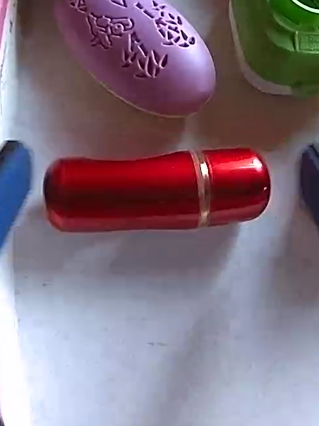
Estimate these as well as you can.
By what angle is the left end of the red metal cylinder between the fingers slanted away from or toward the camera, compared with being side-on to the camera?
5° toward the camera
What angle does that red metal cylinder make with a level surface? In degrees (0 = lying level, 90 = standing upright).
2°
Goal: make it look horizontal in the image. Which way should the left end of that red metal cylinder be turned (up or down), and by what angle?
Turn it 4° up
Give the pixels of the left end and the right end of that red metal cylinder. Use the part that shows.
(43,197) and (271,181)
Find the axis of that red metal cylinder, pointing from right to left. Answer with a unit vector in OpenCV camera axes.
x=-0.99, y=0.08, z=-0.09
